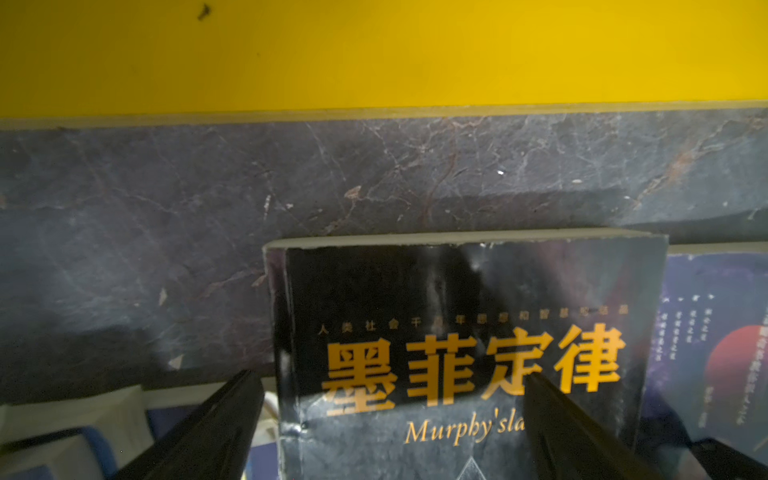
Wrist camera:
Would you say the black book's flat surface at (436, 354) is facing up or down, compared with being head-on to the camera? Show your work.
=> Normal (right, down, forward): (0.12, 0.19, -0.98)
Result: Down.
